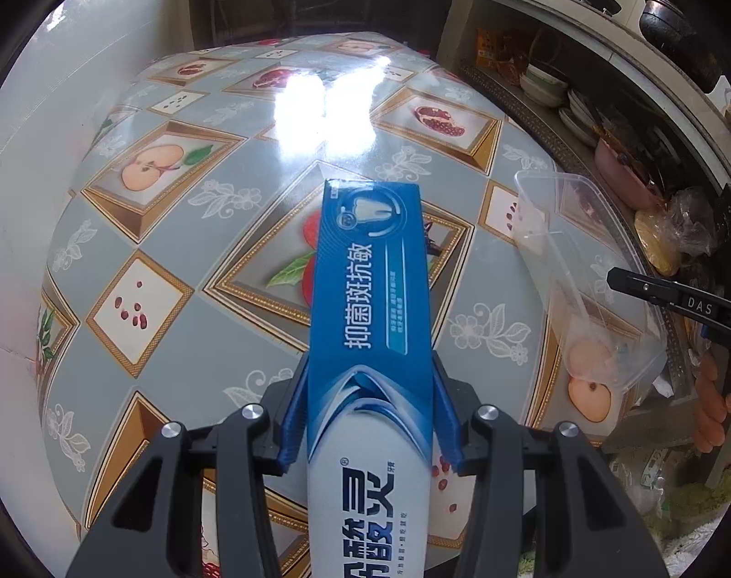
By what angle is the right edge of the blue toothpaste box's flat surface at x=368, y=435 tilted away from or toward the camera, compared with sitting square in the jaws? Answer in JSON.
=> {"direction": "away", "degrees": 2}
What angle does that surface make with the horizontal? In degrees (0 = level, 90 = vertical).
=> 4°
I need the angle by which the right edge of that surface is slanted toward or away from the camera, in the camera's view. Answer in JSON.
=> {"direction": "away", "degrees": 3}
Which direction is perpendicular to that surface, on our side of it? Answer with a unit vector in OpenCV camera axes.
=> x=0.05, y=-0.44, z=-0.90
